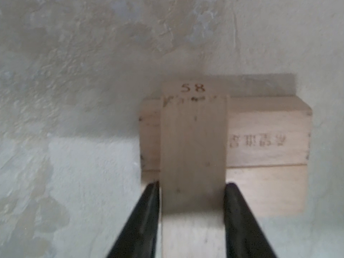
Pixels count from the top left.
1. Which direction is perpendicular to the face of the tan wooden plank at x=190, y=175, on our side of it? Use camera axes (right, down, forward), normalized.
[-0.02, 0.42, -0.91]
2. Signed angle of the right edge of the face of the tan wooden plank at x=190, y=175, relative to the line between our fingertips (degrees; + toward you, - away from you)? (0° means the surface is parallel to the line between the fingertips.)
-3
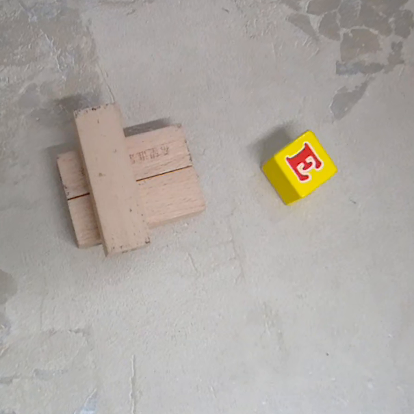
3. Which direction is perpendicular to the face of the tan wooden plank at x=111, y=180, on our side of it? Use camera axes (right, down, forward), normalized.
[0.27, -0.25, -0.93]
